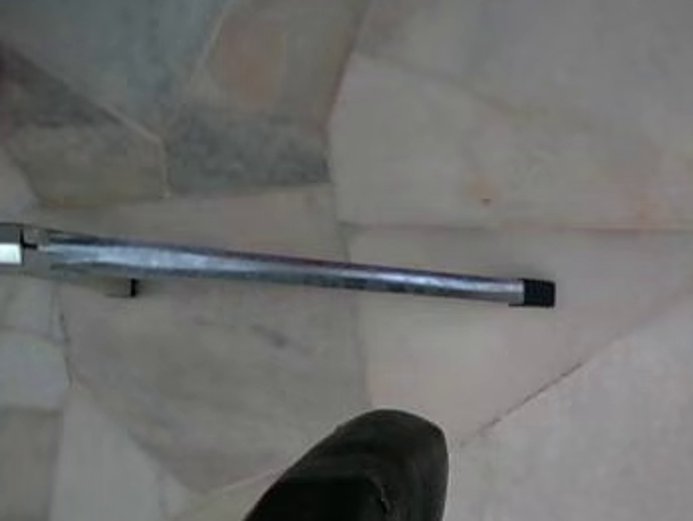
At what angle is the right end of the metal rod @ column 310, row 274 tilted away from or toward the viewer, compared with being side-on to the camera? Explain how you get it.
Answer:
Ends: right column 553, row 292; left column 1, row 251
Axis, left to right (right, down, forward): x=0.92, y=0.06, z=0.38
Result: away from the viewer by 22 degrees
